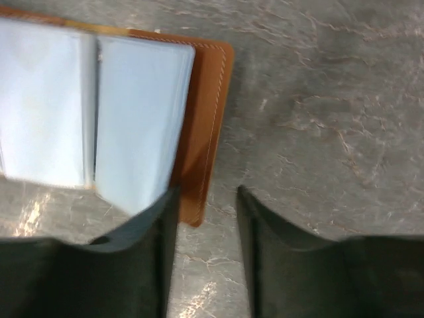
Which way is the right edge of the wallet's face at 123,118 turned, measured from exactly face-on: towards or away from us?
Towards
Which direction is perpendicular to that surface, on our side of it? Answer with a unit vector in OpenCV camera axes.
x=-0.29, y=0.24, z=-0.93
